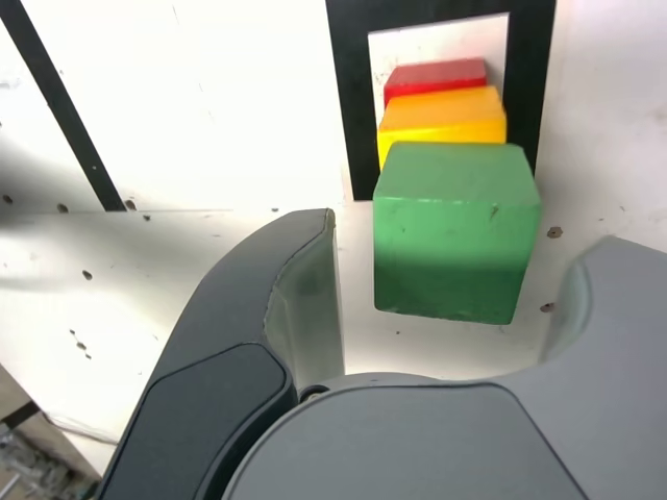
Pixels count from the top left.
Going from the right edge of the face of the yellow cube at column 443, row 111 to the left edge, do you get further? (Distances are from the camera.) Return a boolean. True
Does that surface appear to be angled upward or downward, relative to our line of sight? Up
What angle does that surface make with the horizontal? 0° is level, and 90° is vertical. 87 degrees
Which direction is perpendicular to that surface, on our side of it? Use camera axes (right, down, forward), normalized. x=-0.19, y=-0.79, z=-0.58
